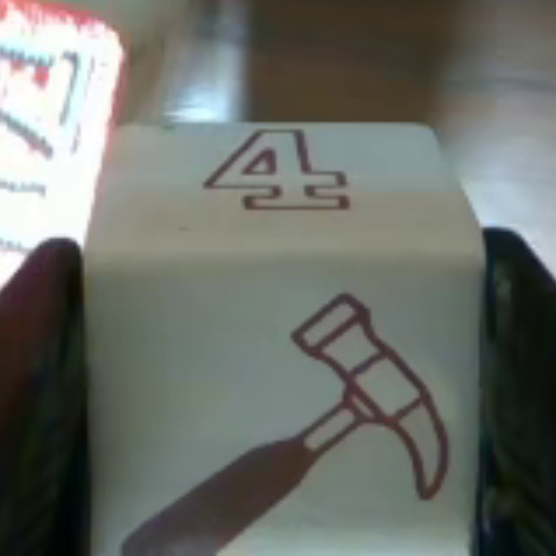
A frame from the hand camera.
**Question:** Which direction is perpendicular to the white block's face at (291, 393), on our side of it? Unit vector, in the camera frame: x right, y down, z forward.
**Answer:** x=0.00, y=0.38, z=-0.92

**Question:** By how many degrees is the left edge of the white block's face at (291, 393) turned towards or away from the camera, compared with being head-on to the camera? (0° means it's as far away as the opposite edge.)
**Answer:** 1° towards

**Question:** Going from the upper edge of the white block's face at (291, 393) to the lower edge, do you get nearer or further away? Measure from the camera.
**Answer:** Further away

